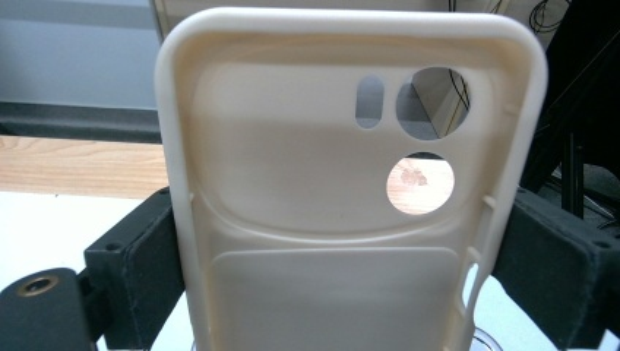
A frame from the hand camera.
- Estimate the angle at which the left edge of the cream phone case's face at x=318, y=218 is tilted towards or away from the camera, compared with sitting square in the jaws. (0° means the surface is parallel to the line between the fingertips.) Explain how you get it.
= Normal (right, down, forward): (0.00, 0.32, -0.95)
Line between the fingertips: (1.00, 0.01, 0.01)
Result: 0°
